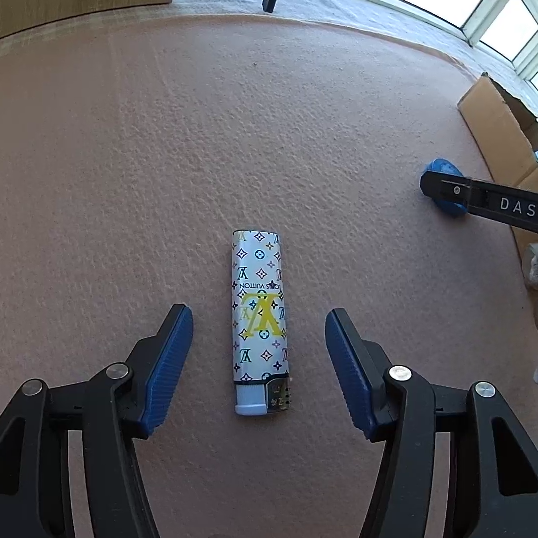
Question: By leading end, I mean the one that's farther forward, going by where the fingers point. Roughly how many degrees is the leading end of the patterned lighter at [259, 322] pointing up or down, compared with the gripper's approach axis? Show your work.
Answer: Ends: upper [254, 229]; lower [264, 414]
Axis, lower to upper (right, down, forward): x=-0.06, y=-0.94, z=0.32
Fingers: x=-0.04, y=-0.38, z=0.92
Result: 48° up.

